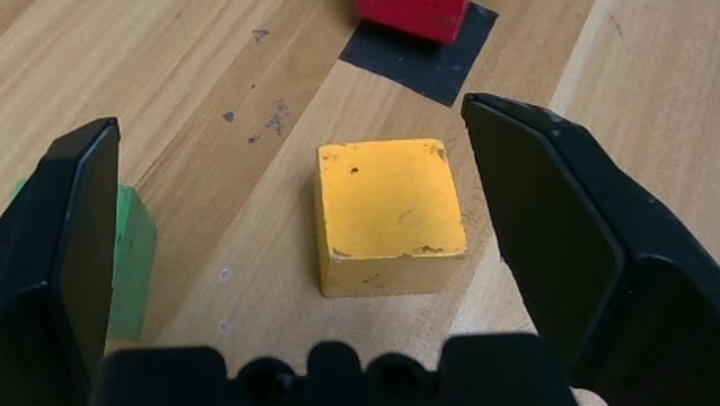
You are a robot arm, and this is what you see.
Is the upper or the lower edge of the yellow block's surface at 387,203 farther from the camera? upper
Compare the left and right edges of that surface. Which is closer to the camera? left
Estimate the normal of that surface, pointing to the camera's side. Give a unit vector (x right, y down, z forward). x=0.12, y=-0.38, z=-0.92
